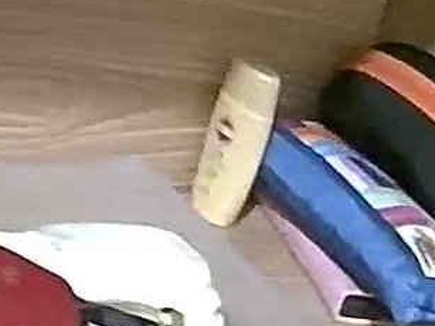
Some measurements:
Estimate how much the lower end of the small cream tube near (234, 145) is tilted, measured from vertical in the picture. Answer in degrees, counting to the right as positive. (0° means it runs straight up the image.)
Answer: -17
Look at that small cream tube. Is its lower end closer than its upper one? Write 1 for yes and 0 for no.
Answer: 0
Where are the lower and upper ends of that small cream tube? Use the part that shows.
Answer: (209, 224) and (256, 65)
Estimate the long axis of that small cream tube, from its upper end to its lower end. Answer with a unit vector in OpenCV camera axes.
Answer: (-0.29, 0.89, 0.36)
